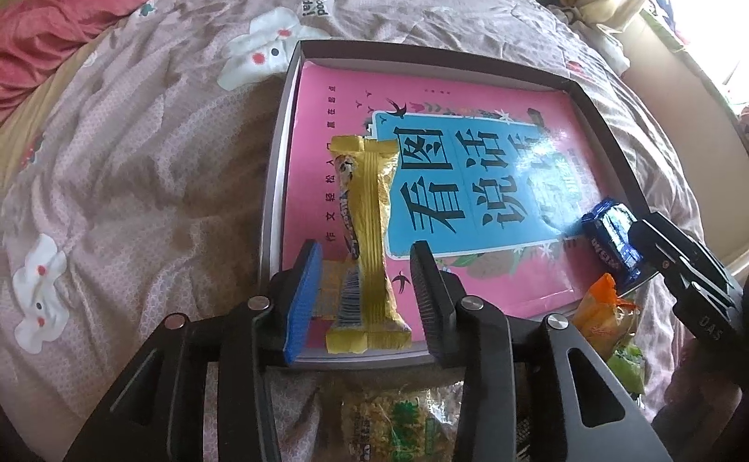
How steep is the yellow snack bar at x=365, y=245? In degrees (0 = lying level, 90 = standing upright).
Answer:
14 degrees
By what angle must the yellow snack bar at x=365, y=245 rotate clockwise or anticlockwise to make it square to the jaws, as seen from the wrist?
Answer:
Turn it clockwise by 1 degree
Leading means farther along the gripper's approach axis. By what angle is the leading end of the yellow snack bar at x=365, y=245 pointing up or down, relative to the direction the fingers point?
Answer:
Up by 54 degrees
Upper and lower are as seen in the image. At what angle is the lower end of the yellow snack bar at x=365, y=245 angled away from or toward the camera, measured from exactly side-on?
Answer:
Toward by 7 degrees
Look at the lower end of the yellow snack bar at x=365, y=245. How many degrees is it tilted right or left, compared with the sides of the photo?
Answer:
Right by 1 degree
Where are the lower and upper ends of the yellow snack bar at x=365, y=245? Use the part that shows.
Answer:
x=367, y=353 and x=364, y=135
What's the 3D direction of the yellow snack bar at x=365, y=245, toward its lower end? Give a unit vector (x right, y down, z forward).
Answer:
[0.02, 0.99, -0.16]
